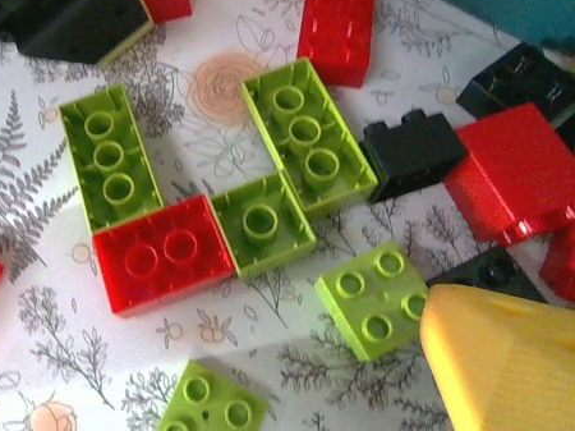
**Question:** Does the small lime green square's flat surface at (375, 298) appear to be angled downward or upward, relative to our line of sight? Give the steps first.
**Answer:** Normal (right, down, forward): (0.08, -0.30, -0.95)
Result: up

